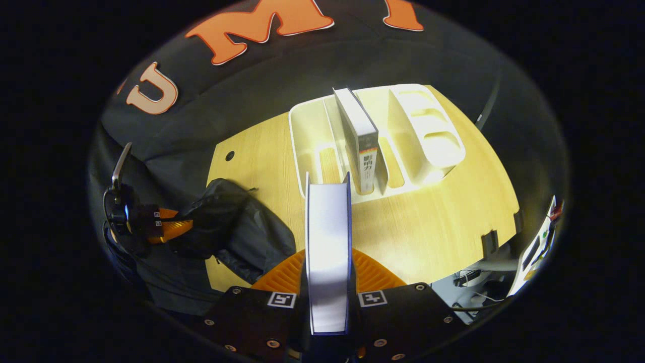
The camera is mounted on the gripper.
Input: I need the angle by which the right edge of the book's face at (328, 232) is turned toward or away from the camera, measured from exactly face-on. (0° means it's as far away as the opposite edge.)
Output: 4 deg away
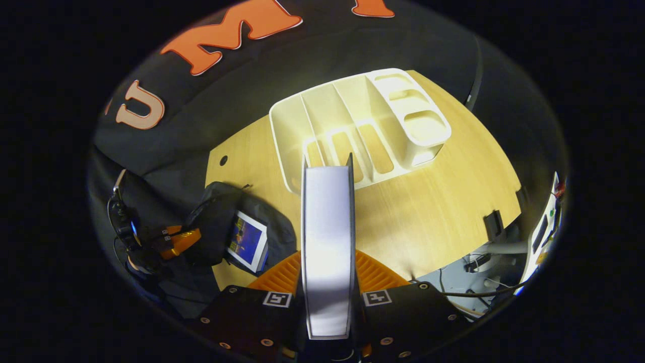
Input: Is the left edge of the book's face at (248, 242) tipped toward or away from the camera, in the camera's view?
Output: away
